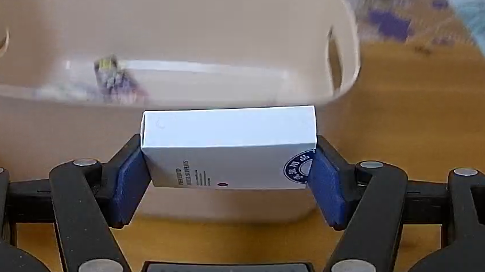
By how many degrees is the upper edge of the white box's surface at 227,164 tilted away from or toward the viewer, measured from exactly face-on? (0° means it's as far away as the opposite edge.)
46 degrees toward the viewer.
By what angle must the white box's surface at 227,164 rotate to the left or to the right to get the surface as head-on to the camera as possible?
Turn it 2 degrees to the right.
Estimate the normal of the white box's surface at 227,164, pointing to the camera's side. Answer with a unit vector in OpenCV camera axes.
[0.00, 0.67, -0.75]
